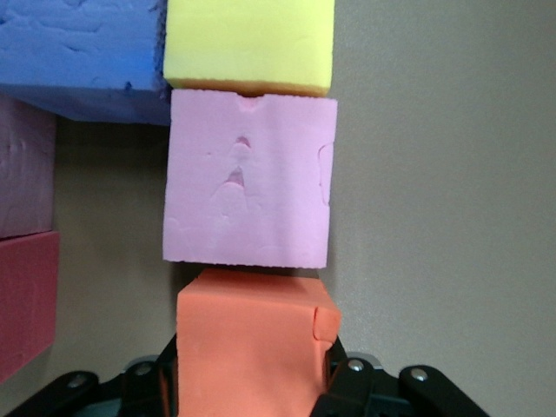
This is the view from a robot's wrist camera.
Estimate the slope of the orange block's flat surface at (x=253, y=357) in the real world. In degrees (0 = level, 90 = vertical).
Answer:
3°.
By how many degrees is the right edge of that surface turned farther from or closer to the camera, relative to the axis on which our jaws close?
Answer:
Closer to the camera by 1°.
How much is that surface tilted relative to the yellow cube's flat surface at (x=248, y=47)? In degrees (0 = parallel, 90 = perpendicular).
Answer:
3°.
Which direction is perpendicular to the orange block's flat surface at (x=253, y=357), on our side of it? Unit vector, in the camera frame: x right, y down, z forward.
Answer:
x=-0.01, y=0.05, z=-1.00
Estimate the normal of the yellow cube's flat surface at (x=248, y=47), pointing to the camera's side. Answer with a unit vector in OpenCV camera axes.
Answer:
x=0.04, y=0.04, z=-1.00
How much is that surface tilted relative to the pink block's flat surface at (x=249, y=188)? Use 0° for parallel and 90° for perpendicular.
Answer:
1°.
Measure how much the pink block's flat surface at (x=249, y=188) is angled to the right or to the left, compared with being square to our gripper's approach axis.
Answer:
To the right by 2°.
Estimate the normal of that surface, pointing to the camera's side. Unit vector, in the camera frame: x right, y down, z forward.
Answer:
x=0.03, y=0.03, z=-1.00
